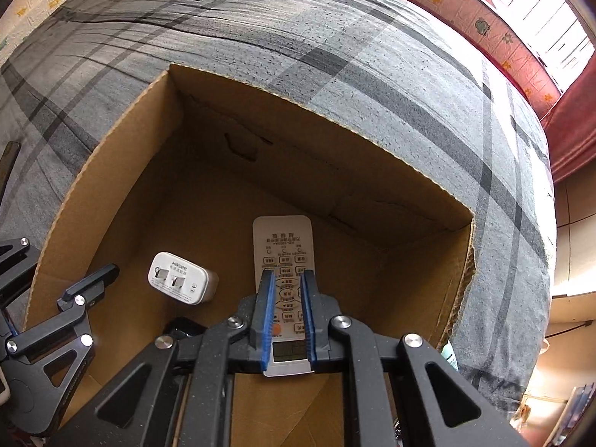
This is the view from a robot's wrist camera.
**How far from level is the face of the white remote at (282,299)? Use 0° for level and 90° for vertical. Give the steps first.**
Normal (right, down, forward): [0.16, -0.15, -0.98]
Up: [0.16, -0.24, -0.96]
Result: 5°

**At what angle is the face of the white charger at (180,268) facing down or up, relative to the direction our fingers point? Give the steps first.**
Normal (right, down, forward): [0.15, -0.25, -0.95]
Fingers: [-0.04, -0.28, 0.96]
Result: 31° up

